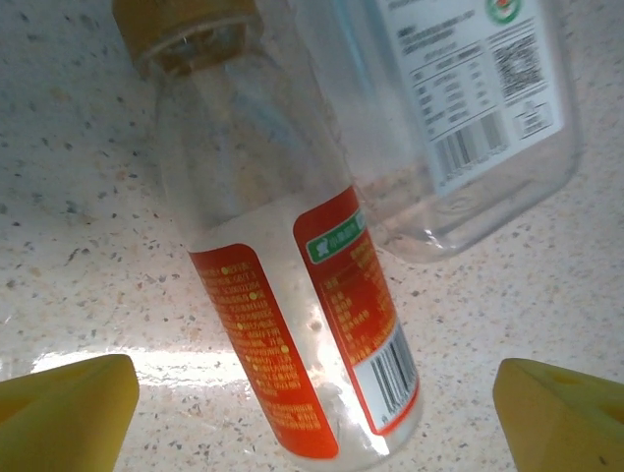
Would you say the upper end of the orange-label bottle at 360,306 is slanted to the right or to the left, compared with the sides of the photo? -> left
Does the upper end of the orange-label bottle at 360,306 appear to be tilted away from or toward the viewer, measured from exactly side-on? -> toward
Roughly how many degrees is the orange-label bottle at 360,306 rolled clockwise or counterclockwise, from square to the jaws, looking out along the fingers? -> CCW by 22°
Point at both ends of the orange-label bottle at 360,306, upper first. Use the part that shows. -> 318,199 and 407,427
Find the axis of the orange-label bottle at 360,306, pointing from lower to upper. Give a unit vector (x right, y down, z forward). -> (-0.36, -0.91, -0.21)
